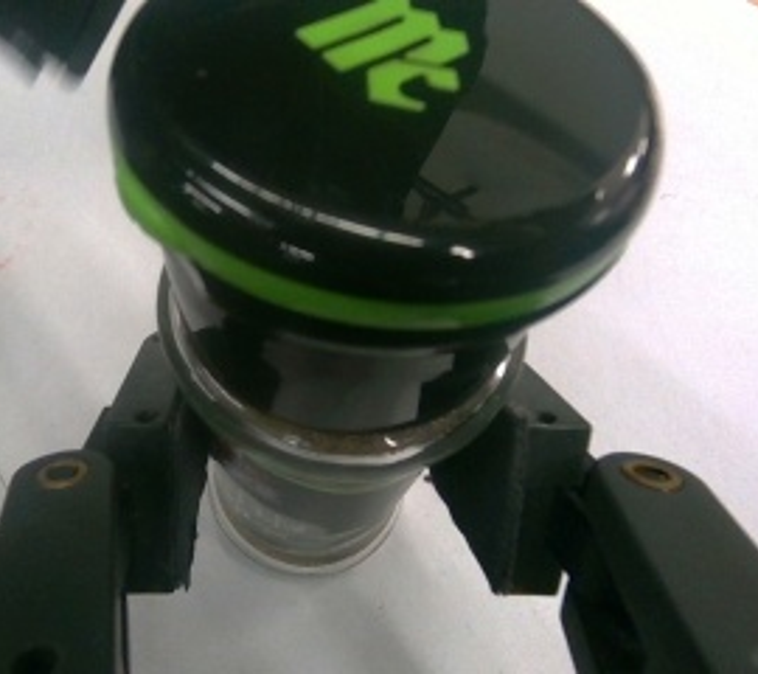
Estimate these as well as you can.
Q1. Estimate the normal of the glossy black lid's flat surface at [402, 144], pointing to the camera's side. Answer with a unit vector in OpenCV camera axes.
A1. x=0.15, y=-0.50, z=-0.85

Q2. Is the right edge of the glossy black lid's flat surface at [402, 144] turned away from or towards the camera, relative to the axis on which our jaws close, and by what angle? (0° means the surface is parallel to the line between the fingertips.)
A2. 1° towards.

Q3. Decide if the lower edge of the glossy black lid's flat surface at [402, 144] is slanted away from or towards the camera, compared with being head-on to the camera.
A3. Towards.

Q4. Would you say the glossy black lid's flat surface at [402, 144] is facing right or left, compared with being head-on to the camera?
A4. Right.

